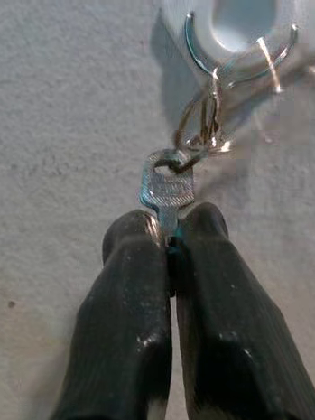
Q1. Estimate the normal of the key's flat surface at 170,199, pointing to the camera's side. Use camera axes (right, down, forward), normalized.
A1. [0.02, -0.60, -0.80]

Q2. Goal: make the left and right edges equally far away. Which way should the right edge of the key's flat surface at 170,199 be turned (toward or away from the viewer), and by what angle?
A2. Turn it toward the viewer by 4 deg

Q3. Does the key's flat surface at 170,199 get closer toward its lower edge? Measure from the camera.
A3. Yes

